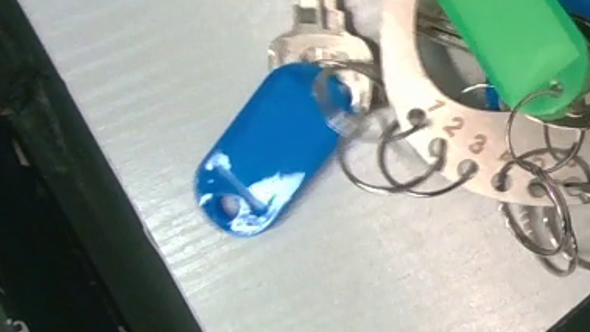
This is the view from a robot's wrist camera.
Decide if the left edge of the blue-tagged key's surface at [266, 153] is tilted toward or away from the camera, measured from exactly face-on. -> Away
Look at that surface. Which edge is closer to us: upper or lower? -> Upper
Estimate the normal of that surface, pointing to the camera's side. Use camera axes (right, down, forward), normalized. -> x=-0.43, y=0.18, z=-0.89
